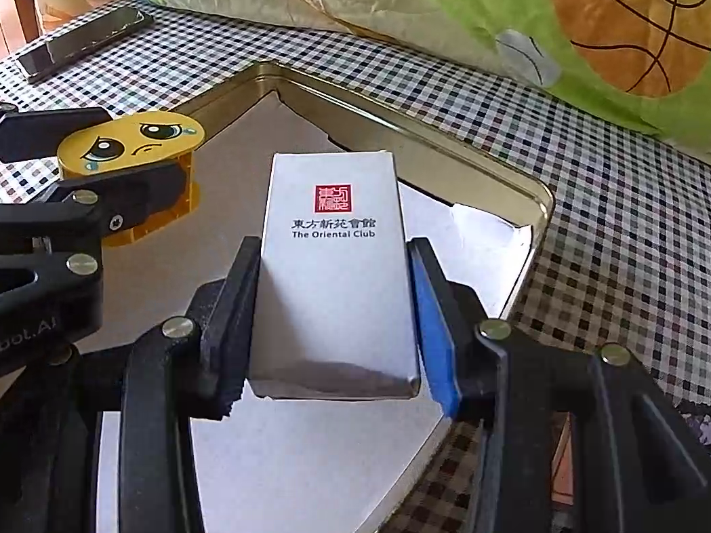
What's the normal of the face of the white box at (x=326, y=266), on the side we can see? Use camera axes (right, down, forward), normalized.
x=0.00, y=-0.50, z=-0.86
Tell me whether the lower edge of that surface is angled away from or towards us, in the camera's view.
Towards us.
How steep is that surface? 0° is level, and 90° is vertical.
5 degrees.
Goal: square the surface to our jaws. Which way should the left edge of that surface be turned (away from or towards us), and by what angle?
Turn it towards us by 3 degrees.
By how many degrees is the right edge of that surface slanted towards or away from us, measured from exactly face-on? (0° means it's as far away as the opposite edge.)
Towards us by 4 degrees.
